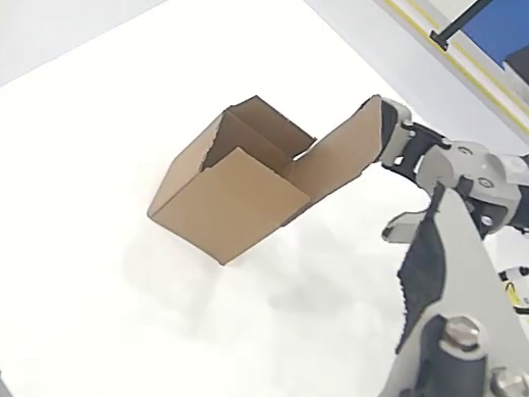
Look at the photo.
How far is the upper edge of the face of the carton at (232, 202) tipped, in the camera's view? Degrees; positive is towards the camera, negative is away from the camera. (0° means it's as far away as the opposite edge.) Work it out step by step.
Normal (right, down, forward): [-0.13, 0.68, -0.72]
Result: 44
